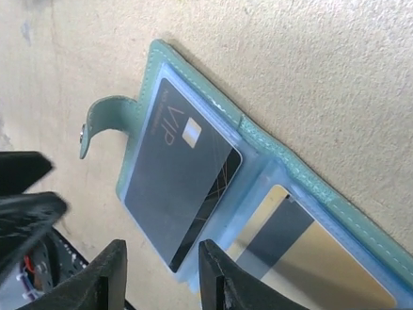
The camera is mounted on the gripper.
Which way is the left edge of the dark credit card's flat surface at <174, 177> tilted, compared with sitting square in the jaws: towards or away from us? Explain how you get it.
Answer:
Normal (right, down, forward): (-0.71, 0.22, -0.67)
Line between the fingertips: (0.99, 0.00, 0.11)
Result: Away.
